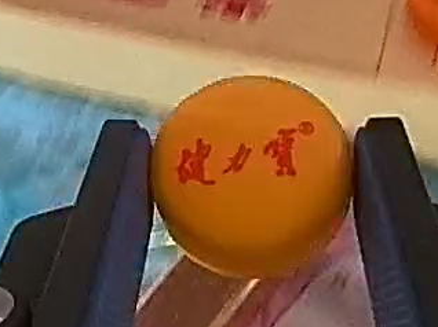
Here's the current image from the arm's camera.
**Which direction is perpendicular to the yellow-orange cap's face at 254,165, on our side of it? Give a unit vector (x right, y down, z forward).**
x=-0.07, y=-0.33, z=-0.94

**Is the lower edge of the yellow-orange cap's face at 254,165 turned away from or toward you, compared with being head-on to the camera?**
toward me

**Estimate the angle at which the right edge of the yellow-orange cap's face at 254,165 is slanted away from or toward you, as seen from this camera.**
2° toward me

